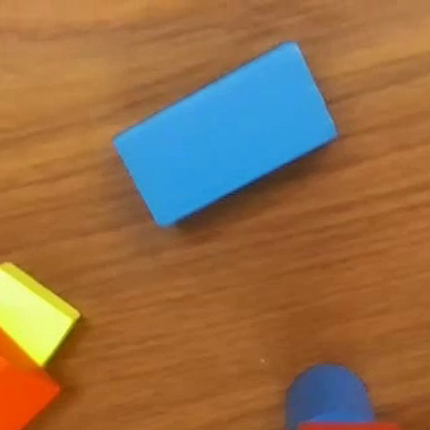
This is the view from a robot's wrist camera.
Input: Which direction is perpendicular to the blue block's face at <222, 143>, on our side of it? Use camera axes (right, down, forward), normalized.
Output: x=-0.10, y=0.10, z=-0.99
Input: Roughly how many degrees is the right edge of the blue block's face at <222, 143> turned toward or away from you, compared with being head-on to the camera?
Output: toward by 5 deg
